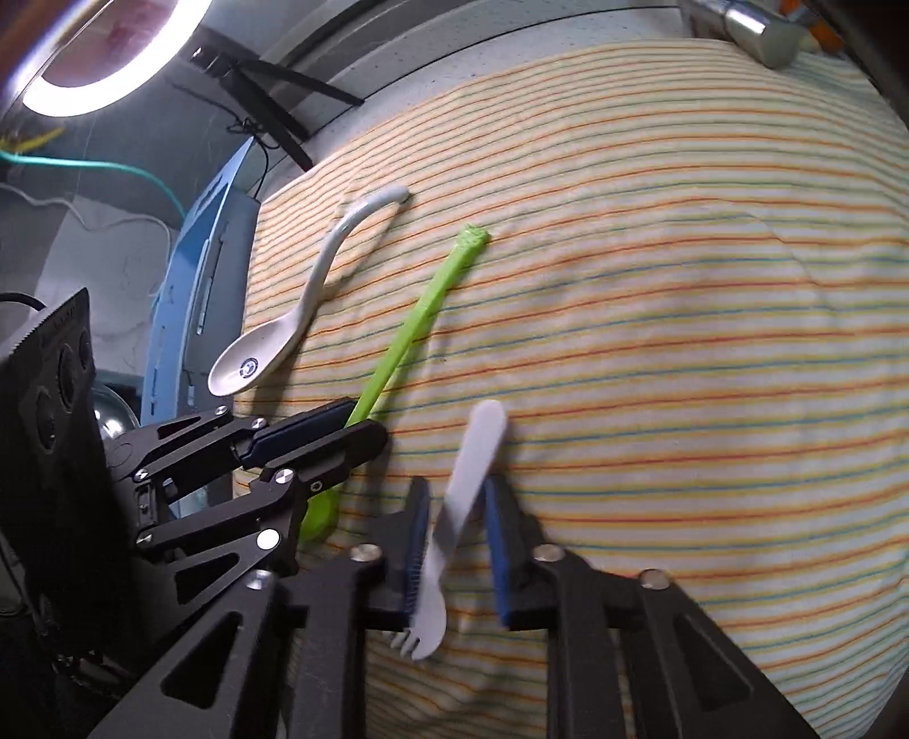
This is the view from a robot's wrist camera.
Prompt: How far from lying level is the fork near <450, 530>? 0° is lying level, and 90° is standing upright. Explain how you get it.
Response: Ends: upper <486, 398>; lower <412, 659>
Axis, lower to upper (right, down, forward): (0.25, -0.97, 0.07)
Up: (-0.51, -0.20, -0.84)
Result: 1°.

